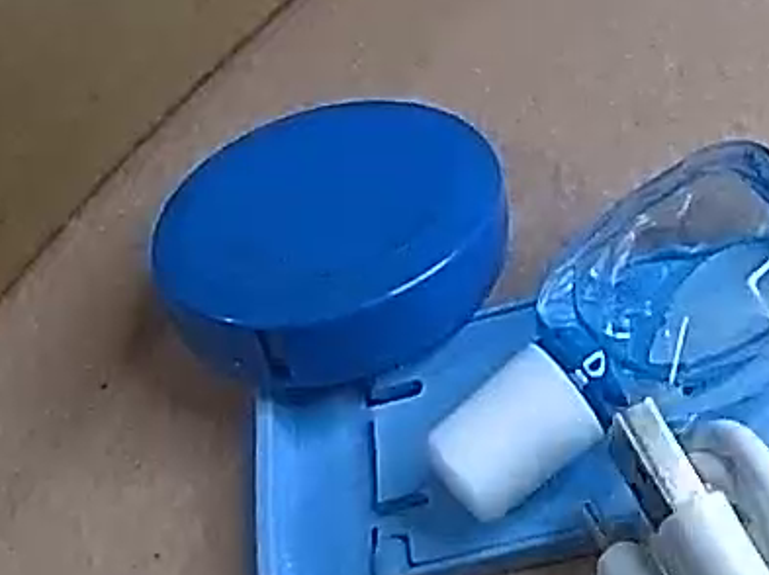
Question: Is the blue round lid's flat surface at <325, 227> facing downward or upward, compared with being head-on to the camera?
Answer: Upward

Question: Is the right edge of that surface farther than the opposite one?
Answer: No

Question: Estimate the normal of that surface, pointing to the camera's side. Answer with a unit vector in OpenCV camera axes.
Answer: (-0.22, -0.71, -0.67)

